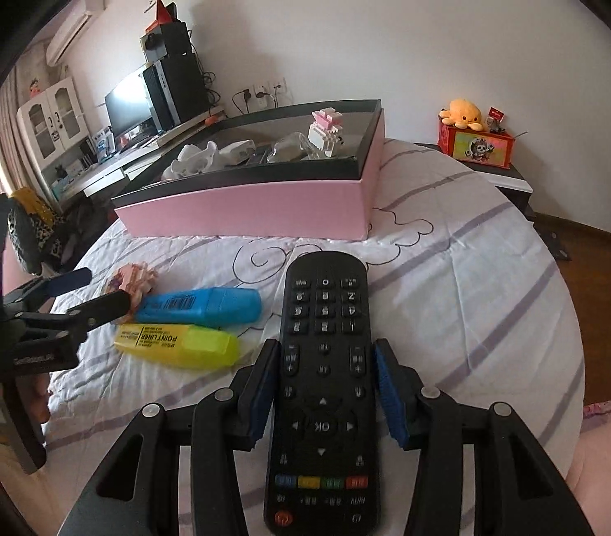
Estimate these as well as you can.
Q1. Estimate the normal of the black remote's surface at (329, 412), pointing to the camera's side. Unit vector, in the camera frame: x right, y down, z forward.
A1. [-0.06, -0.73, -0.69]

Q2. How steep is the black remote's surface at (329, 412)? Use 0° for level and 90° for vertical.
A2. 9 deg

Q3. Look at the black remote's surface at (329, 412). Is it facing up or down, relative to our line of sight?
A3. Up

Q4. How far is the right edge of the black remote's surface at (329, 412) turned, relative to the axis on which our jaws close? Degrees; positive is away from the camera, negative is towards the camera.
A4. 0

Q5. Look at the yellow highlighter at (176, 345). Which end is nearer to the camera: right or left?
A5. Right

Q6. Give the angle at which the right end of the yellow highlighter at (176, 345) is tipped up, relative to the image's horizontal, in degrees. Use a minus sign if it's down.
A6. -6

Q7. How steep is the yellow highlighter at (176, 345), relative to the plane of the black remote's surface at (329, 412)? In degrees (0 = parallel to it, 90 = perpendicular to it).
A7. 7 deg

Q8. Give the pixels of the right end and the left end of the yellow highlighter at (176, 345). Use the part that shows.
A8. (239, 351) and (114, 336)

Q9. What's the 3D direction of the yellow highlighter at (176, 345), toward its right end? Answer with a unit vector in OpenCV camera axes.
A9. [0.98, -0.06, -0.21]

